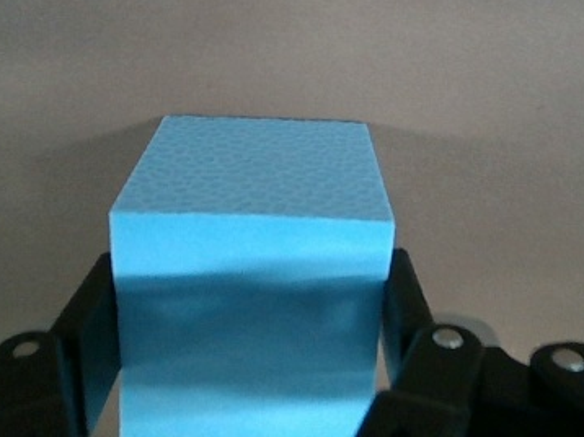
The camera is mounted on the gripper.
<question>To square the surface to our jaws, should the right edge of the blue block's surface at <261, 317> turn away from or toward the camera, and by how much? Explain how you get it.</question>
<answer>Normal (right, down, forward): [0.02, 0.48, -0.88]
Line between the fingertips: [1.00, -0.01, 0.00]
Result: Turn it 1 deg toward the camera.</answer>
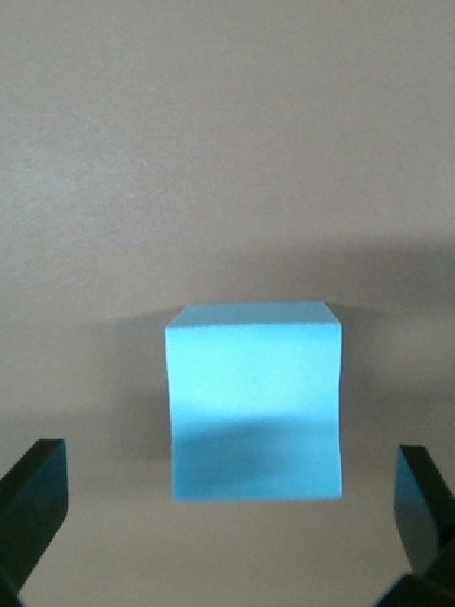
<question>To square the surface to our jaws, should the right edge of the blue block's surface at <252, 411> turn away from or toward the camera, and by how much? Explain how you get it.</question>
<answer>Normal (right, down, forward): [-0.06, 0.16, -0.99]
Line between the fingertips: [1.00, -0.02, -0.08]
Result: Turn it 1 deg toward the camera.</answer>
